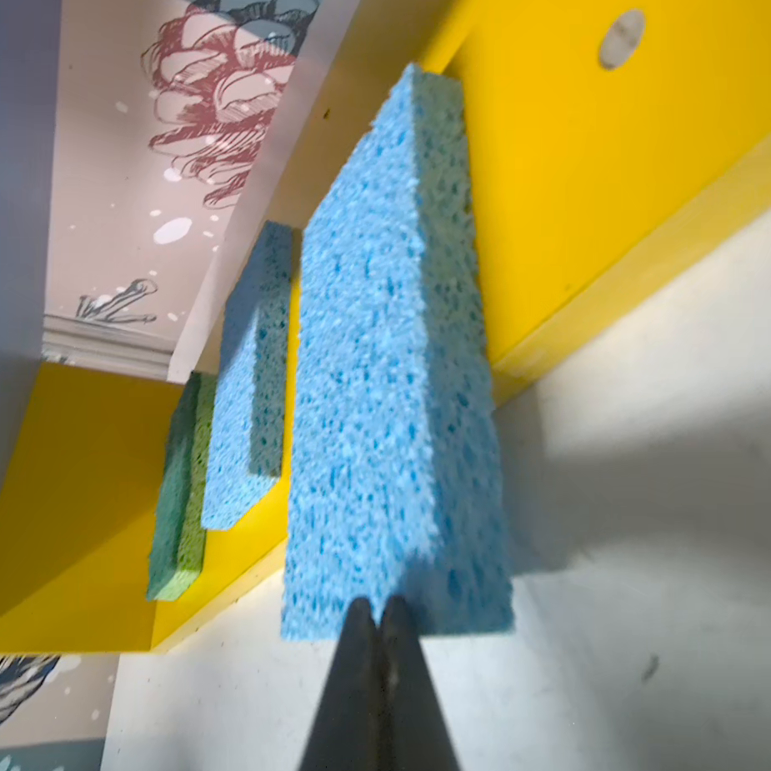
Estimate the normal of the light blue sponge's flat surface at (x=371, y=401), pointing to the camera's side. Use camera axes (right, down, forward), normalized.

x=-0.86, y=-0.15, z=-0.49

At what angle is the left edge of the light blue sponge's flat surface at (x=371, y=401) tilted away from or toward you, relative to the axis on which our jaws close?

away by 60 deg

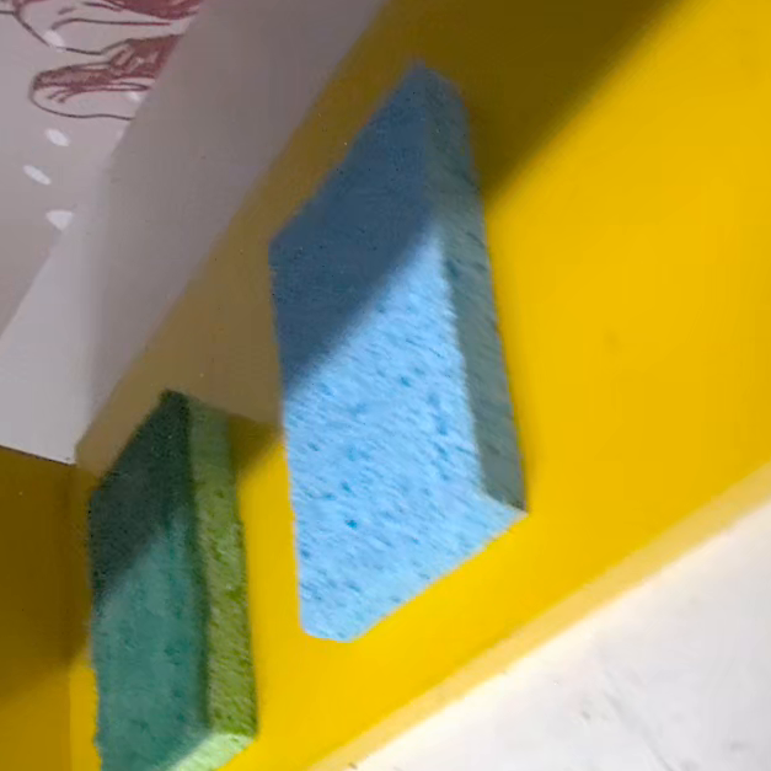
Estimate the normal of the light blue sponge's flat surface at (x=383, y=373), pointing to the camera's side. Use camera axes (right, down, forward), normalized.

x=-0.83, y=-0.30, z=-0.47

